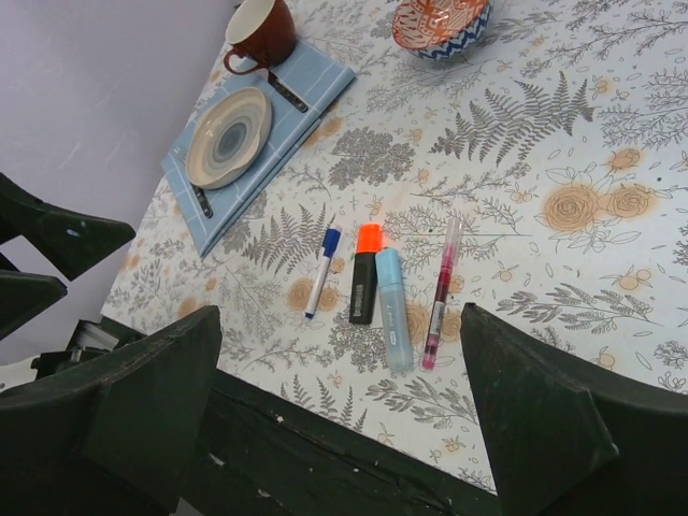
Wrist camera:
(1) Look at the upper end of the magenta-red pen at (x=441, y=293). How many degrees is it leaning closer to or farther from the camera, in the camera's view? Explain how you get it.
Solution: Ends: upper (x=456, y=218); lower (x=427, y=369)
Axis, lower to upper (right, down, forward): x=0.25, y=-0.93, z=0.29
Result: 15 deg farther
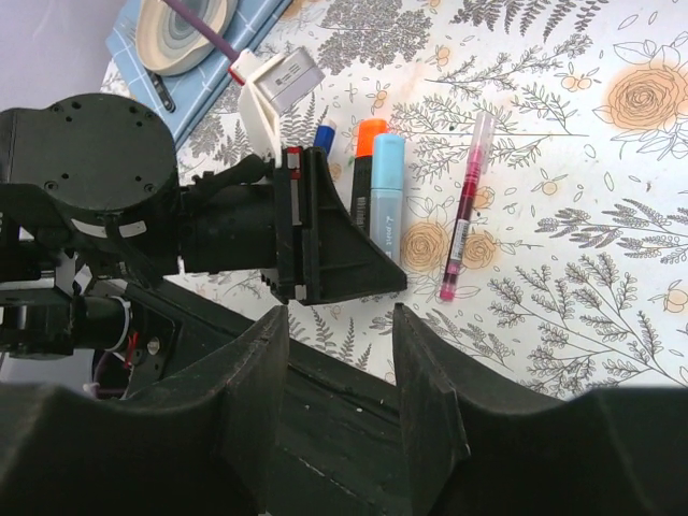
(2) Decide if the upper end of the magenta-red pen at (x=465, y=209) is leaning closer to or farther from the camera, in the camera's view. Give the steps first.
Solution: Ends: upper (x=488, y=112); lower (x=444, y=300)
Axis, lower to upper (right, down, forward): x=0.25, y=-0.97, z=0.07
Result: farther
